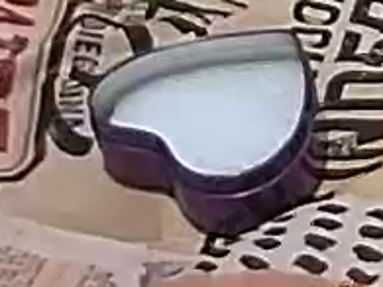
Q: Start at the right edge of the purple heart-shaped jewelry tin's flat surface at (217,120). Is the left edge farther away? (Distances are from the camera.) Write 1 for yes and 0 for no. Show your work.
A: Normal (right, down, forward): (-0.20, -0.68, -0.70)
Result: 1
